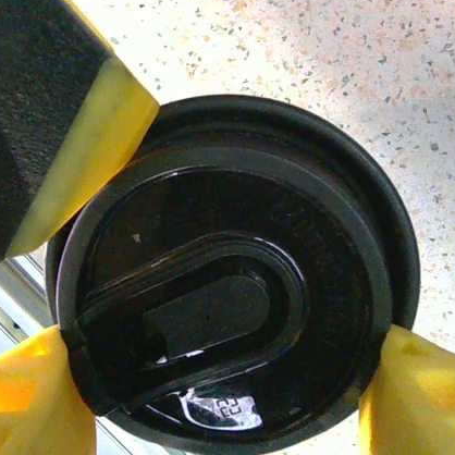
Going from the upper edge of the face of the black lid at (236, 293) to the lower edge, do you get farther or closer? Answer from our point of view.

farther

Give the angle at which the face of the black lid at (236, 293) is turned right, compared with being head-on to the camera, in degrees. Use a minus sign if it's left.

-1

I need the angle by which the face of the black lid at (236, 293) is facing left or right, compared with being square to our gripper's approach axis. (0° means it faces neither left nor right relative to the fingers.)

left by 2°

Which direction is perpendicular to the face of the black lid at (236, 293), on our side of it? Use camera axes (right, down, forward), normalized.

(-0.03, 0.28, -0.96)

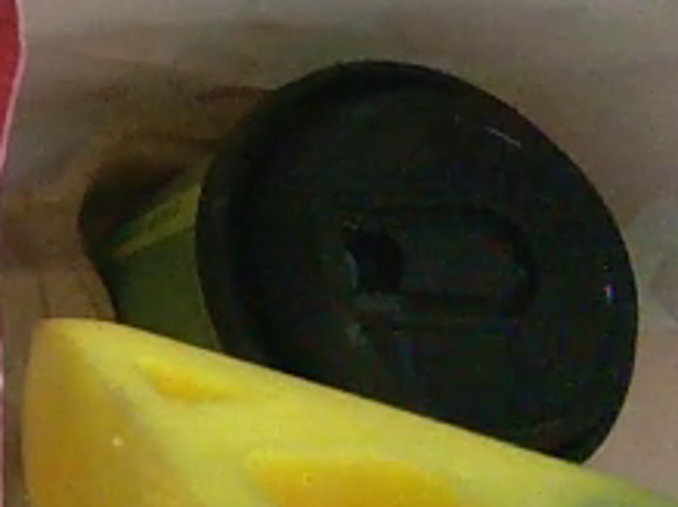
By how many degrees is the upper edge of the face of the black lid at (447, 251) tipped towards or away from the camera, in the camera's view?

away by 9°

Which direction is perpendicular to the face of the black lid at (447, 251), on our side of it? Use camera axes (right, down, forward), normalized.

(0.54, -0.12, -0.83)

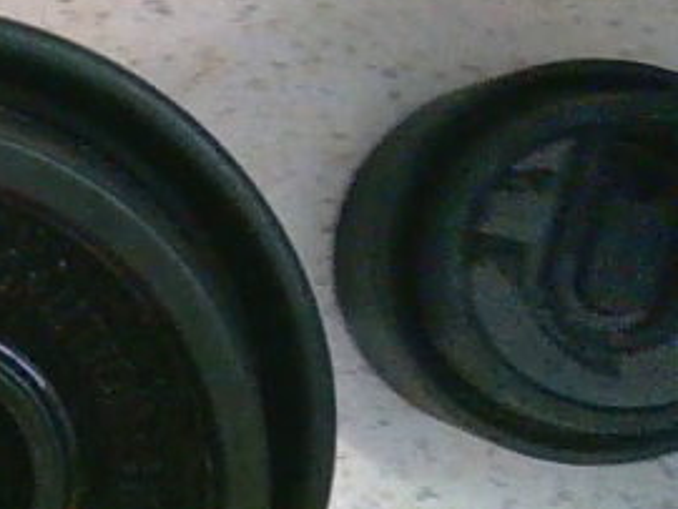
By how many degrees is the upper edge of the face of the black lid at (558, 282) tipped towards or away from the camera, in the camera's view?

towards by 2°

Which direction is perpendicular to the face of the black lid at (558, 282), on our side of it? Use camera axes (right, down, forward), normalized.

(0.24, 0.01, -0.97)

